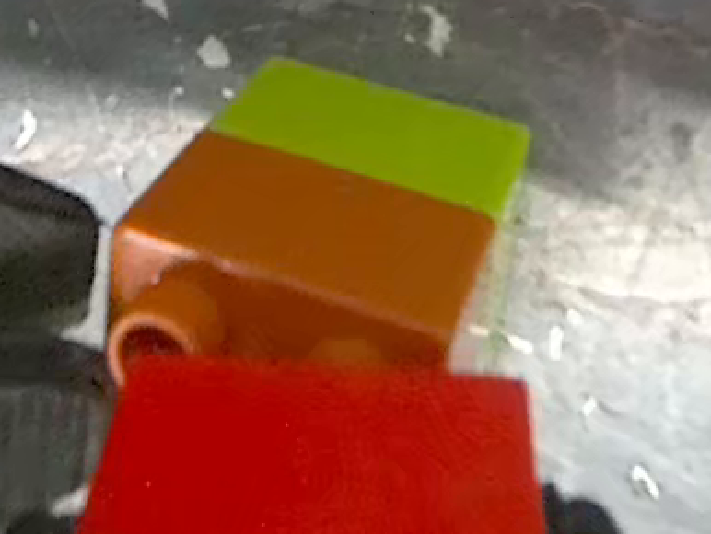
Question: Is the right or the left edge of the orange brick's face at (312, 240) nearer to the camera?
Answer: Left.

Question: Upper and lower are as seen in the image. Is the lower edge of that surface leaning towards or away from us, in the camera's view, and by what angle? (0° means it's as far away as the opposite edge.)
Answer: 51 degrees towards.

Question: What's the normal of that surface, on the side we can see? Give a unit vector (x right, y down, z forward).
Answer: (0.12, -0.76, -0.64)

